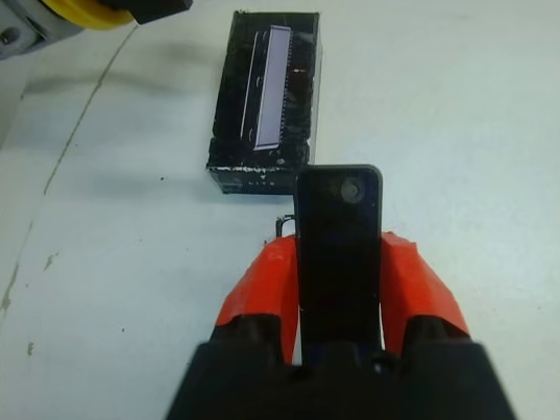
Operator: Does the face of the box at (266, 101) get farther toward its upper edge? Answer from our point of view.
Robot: yes
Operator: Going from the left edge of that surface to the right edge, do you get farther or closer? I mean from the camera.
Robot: closer
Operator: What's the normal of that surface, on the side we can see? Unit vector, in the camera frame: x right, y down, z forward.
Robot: [-0.16, -0.43, -0.89]
